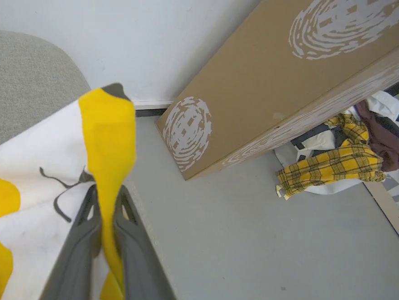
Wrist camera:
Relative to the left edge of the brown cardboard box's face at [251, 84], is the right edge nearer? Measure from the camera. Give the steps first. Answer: Normal (right, down, forward): [-0.58, 0.14, -0.80]
Result: Yes.
